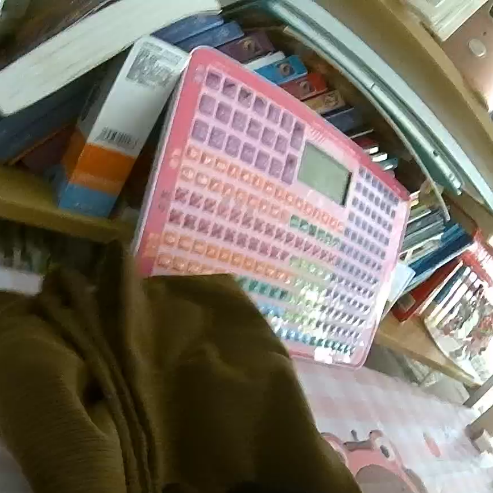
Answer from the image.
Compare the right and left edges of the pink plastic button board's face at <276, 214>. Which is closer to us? The left edge
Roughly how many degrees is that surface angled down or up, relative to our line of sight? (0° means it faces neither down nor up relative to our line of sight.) Down by 7 deg
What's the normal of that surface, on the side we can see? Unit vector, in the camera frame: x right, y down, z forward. x=0.63, y=0.15, z=-0.76
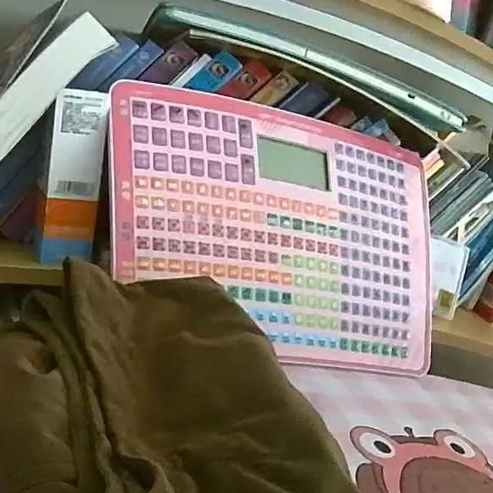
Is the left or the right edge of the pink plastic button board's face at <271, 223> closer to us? The left edge
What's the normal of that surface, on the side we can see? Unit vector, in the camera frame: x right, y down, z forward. x=0.49, y=-0.13, z=-0.86
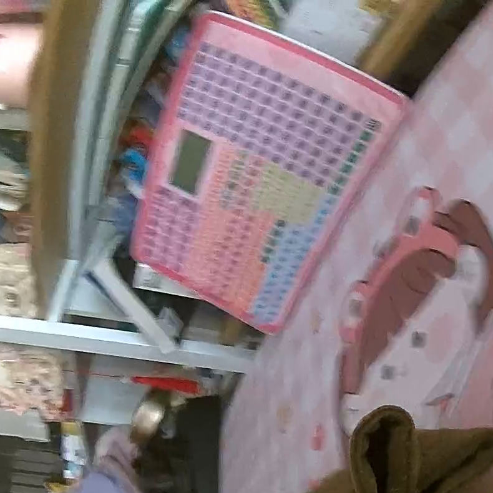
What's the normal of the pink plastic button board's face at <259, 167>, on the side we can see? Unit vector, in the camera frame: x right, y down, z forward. x=-0.44, y=0.45, z=-0.77
